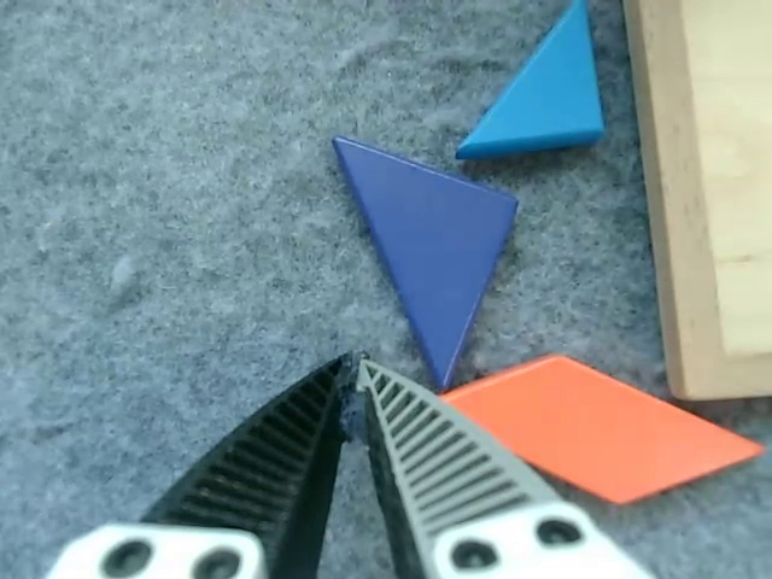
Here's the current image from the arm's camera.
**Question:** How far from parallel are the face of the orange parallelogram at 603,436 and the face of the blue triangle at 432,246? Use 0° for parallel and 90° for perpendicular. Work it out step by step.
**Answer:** Normal (right, down, forward): x=-0.10, y=-0.10, z=-0.99
Other normal: x=-0.10, y=-0.06, z=-0.99
Result: 2°

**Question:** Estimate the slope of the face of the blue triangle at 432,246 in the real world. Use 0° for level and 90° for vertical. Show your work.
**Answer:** Normal (right, down, forward): x=-0.10, y=-0.06, z=-0.99
Up: x=-0.08, y=-0.07, z=-0.99
Result: 1°

